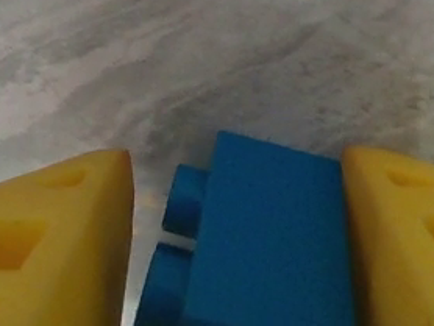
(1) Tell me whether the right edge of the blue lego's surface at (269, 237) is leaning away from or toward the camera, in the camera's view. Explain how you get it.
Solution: Normal (right, down, forward): (0.15, -0.68, -0.72)
Result: away
